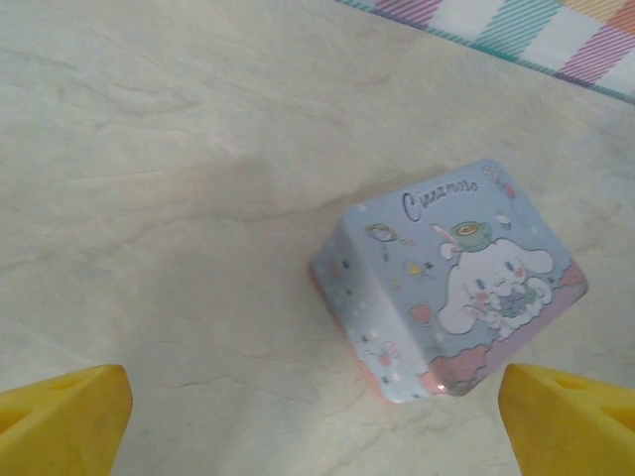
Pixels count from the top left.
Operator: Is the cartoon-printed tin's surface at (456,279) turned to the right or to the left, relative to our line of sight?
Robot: right
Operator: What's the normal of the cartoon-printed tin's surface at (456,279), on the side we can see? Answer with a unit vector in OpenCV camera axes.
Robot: (0.35, -0.45, -0.82)
